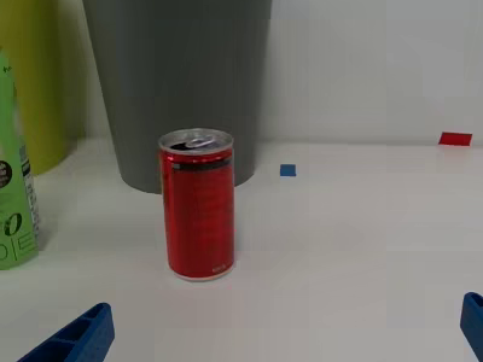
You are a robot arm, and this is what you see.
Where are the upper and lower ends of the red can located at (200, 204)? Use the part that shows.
(194, 130) and (205, 279)
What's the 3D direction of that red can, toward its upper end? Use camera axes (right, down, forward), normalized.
(-0.03, -0.93, -0.38)
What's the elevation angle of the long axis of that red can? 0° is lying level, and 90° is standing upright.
88°
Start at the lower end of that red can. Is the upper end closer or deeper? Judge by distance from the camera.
closer
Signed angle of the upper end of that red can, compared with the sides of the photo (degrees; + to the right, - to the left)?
-4
